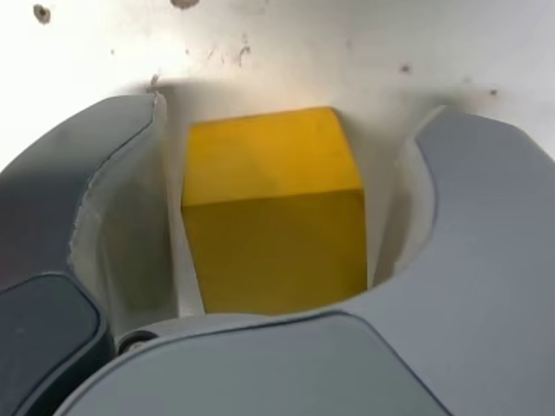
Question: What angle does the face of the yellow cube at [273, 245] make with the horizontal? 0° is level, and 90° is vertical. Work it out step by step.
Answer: Normal (right, down, forward): x=0.06, y=0.53, z=-0.85
Up: x=0.07, y=0.59, z=-0.81
Result: 4 degrees

